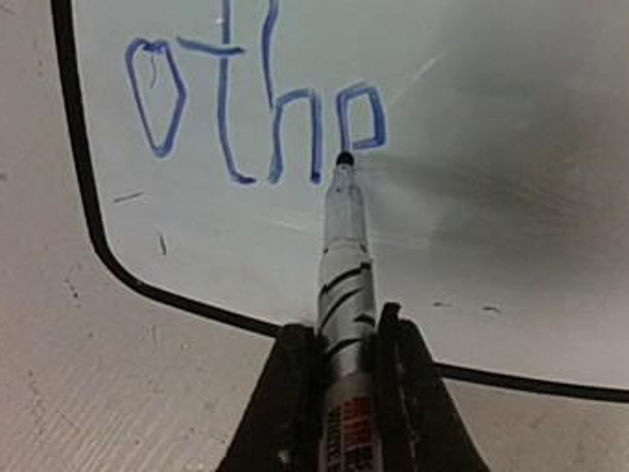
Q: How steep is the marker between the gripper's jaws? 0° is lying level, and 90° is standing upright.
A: 37 deg.
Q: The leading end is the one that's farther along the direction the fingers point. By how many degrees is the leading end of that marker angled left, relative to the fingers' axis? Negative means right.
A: 0
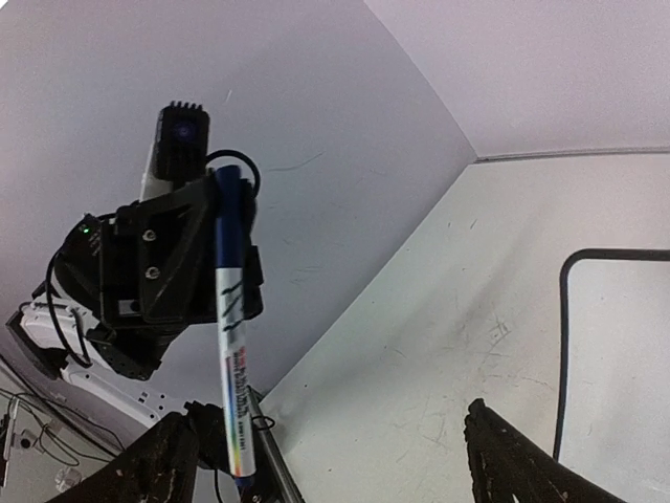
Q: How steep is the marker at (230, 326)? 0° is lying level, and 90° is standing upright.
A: 40 deg.
